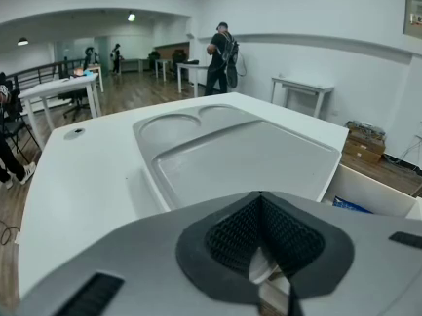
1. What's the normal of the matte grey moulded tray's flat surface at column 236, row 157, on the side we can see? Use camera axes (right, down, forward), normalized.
[-0.05, -0.78, -0.63]
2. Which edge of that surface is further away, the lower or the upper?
The upper edge
